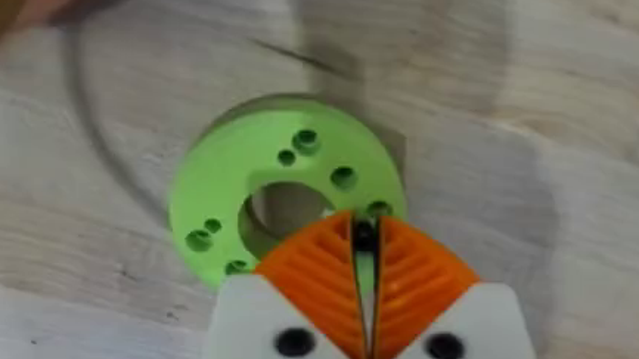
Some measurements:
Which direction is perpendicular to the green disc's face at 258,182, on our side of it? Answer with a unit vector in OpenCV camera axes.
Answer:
[-0.01, 0.43, -0.90]
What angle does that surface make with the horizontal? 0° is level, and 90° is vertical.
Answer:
1 degree
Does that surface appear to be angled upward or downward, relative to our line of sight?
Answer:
down
